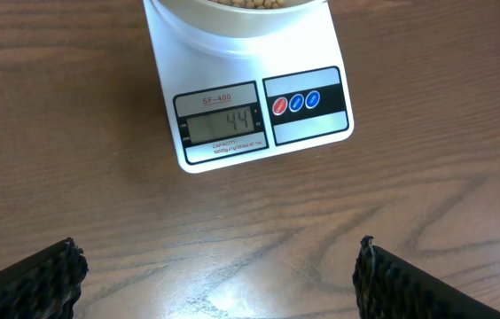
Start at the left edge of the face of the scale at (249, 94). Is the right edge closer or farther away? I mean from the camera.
Farther away.
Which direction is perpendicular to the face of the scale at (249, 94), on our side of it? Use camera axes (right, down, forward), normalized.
(0.24, 0.00, -0.97)
